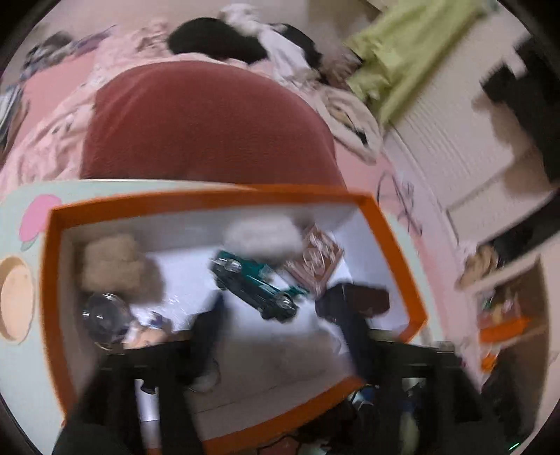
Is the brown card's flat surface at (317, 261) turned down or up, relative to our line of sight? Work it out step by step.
Normal (right, down, forward): [0.37, -0.46, -0.81]
Result: Up

